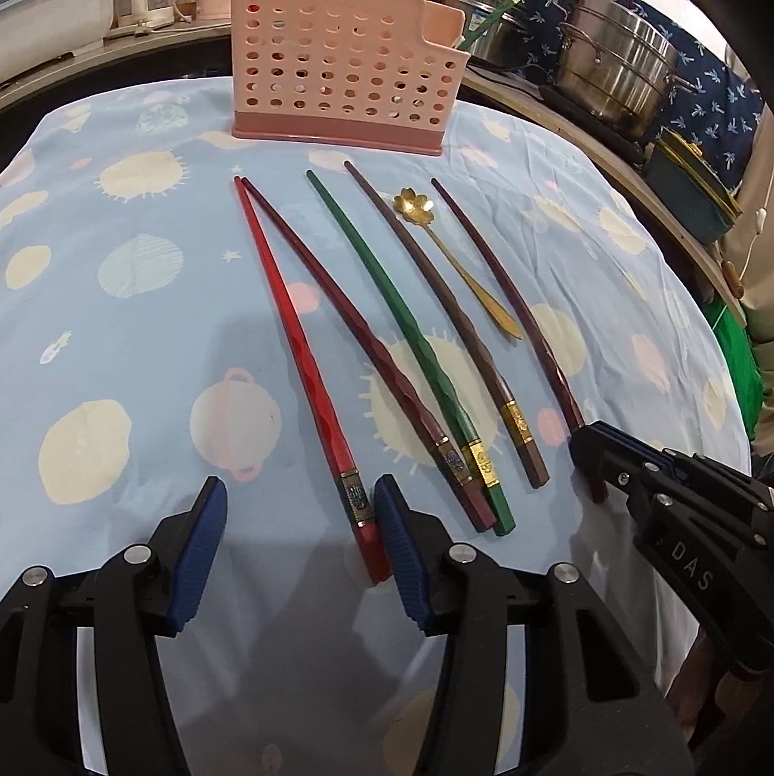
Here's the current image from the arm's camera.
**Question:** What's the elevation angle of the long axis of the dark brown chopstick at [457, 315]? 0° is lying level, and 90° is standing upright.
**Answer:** 0 deg.

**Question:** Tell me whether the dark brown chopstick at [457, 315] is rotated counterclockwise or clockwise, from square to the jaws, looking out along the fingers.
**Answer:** CCW.

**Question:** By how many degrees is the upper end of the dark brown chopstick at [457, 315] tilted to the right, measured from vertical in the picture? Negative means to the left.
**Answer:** -31

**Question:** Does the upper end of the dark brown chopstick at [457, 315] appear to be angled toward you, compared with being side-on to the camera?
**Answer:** No.

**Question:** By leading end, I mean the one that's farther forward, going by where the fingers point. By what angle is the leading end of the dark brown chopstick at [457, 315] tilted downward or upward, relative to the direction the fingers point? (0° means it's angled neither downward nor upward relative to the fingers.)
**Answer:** 48 deg up.

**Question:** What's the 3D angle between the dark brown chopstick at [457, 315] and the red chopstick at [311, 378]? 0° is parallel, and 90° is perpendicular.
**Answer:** 1 deg.

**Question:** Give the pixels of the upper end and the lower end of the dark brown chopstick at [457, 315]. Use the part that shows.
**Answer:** [345, 162] and [542, 485]

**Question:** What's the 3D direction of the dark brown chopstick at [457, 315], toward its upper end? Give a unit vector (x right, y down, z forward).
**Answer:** [-0.38, -0.86, 0.34]

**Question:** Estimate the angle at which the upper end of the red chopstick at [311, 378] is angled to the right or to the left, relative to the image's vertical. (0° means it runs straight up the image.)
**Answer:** 20 deg left.

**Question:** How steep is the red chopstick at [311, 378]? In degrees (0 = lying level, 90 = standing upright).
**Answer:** 1 deg.

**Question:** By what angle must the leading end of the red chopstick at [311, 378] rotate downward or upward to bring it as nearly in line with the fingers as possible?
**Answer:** Turn it 47 deg down.

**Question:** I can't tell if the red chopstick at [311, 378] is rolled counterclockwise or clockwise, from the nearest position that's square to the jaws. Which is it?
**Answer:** CCW.

